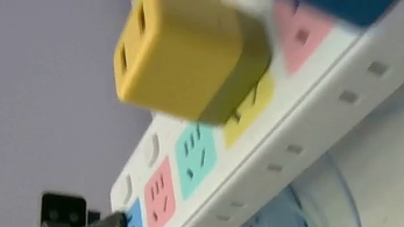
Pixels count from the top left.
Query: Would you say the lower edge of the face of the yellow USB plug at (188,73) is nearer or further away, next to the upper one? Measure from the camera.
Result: further away
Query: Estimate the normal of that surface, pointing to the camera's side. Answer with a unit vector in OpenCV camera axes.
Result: x=0.05, y=0.70, z=-0.71
